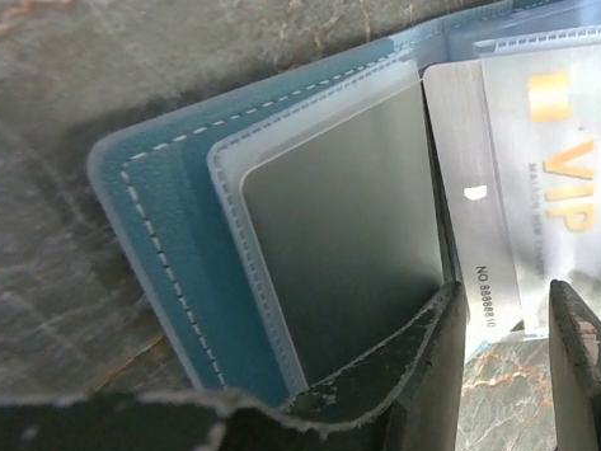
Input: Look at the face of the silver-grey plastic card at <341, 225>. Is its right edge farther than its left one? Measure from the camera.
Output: yes
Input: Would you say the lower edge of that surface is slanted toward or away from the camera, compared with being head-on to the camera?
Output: away
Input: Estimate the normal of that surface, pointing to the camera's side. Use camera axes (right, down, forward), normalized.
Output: (0.61, 0.21, -0.77)
